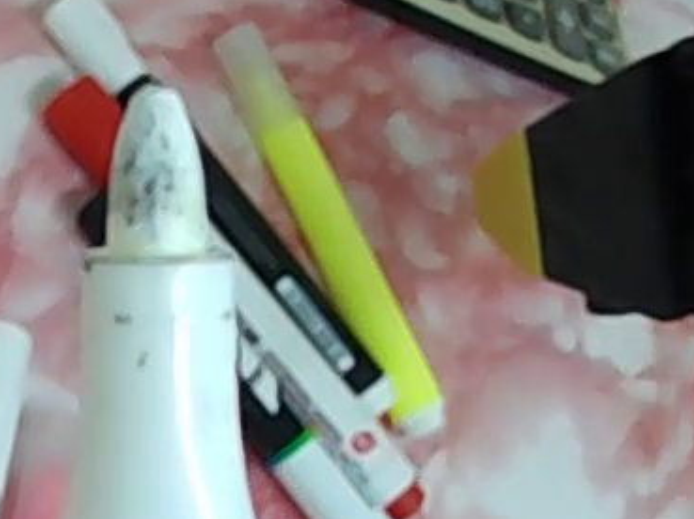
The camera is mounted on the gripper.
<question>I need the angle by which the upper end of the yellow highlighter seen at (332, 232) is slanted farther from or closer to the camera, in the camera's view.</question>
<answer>17° farther</answer>
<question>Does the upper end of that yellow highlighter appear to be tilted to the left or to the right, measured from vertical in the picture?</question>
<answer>Left</answer>
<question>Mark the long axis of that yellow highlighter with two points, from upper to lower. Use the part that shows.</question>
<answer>(226, 33) and (435, 433)</answer>
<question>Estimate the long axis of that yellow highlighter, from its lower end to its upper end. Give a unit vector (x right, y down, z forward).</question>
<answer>x=-0.44, y=-0.86, z=0.27</answer>
